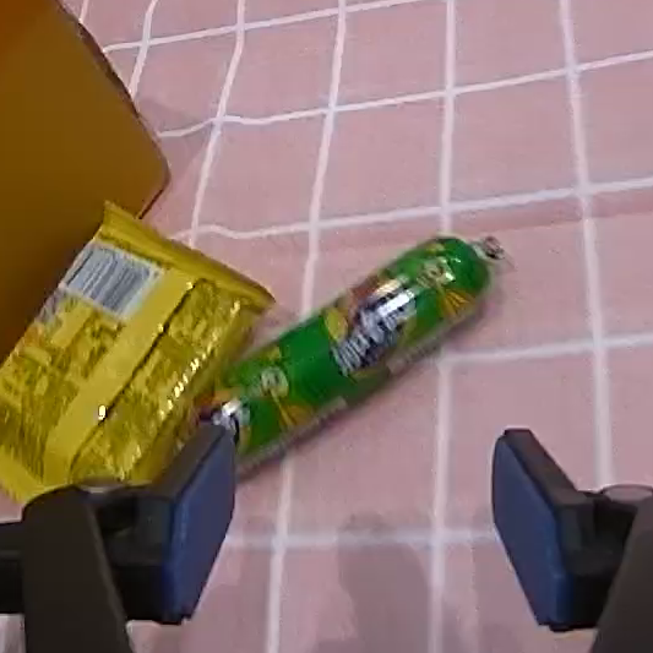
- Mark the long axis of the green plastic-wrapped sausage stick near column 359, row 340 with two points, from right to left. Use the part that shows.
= column 497, row 244 and column 220, row 434
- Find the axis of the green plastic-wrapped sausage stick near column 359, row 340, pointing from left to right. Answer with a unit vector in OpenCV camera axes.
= [0.82, -0.56, 0.03]
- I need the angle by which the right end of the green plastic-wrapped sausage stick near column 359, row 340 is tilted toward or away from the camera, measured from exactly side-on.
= 3 degrees away
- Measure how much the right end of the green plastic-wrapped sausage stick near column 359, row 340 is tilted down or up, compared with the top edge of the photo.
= 35 degrees up
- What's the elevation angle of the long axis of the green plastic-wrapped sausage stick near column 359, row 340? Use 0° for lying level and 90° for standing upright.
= 1 degree
